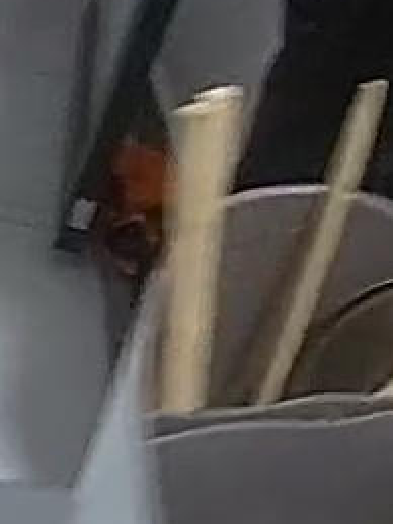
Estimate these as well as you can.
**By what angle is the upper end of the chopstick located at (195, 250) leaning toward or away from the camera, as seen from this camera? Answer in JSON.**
{"direction": "toward", "degrees": 28}

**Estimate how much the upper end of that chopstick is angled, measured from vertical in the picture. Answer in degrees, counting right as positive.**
6

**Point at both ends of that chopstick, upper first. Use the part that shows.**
(210, 85) and (177, 415)

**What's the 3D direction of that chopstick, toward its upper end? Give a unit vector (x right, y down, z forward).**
(0.09, -0.88, -0.47)

